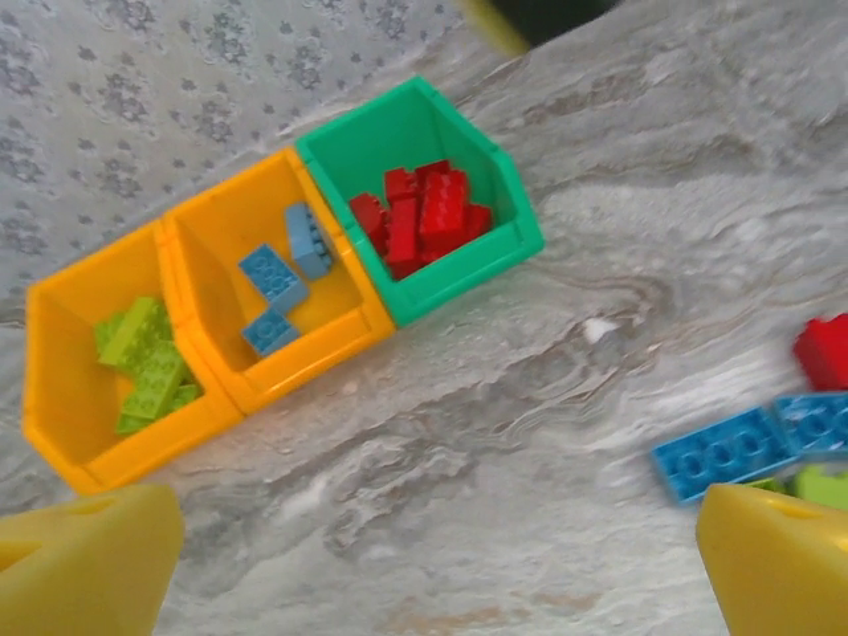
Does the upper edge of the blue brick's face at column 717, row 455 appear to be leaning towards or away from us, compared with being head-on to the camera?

Away

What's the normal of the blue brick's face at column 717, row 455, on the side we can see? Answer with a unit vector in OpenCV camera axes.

[-0.24, -0.52, -0.82]

